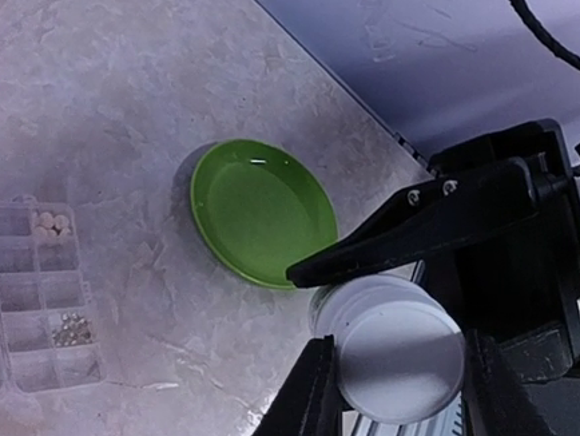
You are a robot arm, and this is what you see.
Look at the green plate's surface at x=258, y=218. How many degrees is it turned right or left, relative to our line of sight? 32 deg right
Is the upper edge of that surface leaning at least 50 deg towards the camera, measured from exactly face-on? no
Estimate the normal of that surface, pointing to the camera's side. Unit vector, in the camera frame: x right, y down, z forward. [0.52, -0.45, -0.73]
